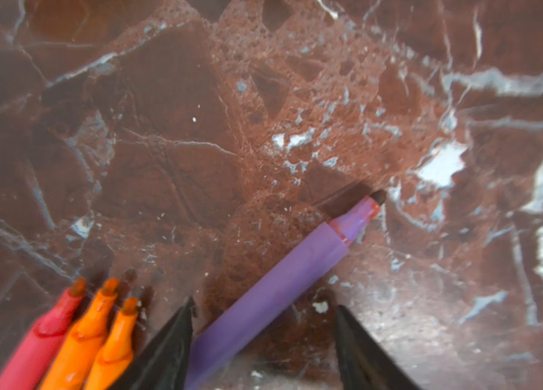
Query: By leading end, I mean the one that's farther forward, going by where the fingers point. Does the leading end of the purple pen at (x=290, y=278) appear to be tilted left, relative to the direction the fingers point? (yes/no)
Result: No
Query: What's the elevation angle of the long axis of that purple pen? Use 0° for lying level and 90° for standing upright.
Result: 2°
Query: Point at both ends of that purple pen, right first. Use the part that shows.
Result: (x=384, y=192) and (x=180, y=378)
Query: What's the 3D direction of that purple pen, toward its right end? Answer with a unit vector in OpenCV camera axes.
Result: x=0.76, y=-0.65, z=0.00
